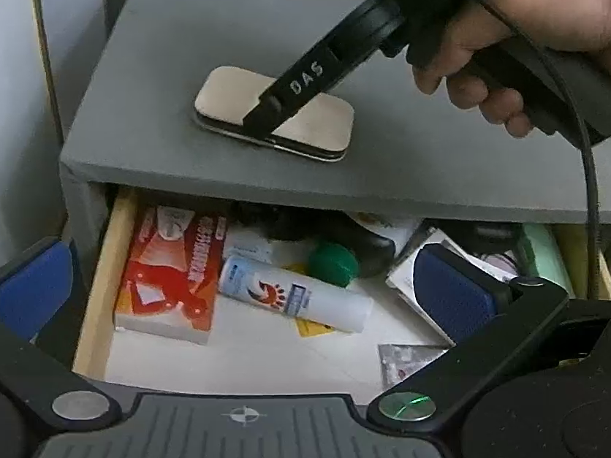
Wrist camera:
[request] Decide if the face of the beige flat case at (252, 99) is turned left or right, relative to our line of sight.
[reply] right
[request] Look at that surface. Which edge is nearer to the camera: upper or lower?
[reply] the lower edge
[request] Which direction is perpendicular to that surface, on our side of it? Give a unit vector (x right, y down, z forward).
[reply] (0.26, -0.56, -0.79)
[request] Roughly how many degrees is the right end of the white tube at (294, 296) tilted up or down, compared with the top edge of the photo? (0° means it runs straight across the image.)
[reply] 18 degrees down
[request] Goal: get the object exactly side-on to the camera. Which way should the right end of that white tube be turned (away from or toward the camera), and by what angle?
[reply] turn it 2 degrees toward the camera
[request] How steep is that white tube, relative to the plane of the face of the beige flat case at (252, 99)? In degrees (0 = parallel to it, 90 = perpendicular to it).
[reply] 3 degrees
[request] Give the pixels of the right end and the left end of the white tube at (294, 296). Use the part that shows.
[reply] (367, 319) and (222, 271)
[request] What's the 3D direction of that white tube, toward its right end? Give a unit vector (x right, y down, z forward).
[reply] (0.95, 0.32, 0.01)
